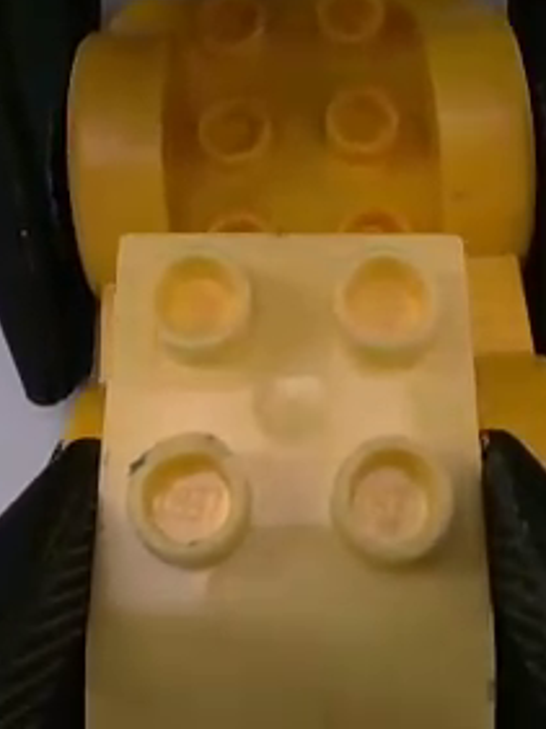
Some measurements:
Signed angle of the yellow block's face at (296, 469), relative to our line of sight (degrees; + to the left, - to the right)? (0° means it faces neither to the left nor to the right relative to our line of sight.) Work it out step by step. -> Normal (right, down, forward): x=0.00, y=-0.22, z=-0.98
Result: -1
